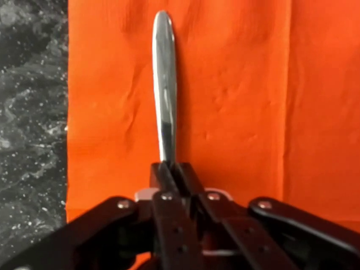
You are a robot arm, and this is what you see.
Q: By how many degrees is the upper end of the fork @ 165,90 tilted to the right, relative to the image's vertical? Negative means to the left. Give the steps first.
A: Ends: upper 162,10; lower 168,163
Result: -2
